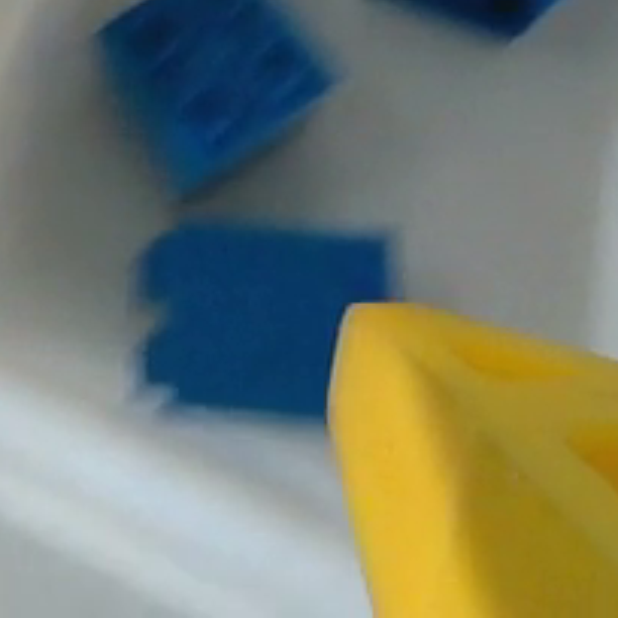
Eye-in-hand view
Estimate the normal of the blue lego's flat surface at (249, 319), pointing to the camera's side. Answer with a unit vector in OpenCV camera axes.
[0.14, -0.07, -0.99]

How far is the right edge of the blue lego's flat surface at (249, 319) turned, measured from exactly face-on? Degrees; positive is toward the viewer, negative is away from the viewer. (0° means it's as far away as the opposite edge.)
-6

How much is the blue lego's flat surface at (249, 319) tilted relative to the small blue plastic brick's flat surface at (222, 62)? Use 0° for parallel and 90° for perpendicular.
0 degrees

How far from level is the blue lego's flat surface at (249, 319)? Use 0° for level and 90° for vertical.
2 degrees

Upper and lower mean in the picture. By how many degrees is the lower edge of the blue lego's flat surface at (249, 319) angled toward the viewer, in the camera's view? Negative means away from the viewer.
3

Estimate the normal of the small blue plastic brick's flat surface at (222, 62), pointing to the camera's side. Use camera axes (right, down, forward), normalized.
[0.15, -0.07, -0.99]

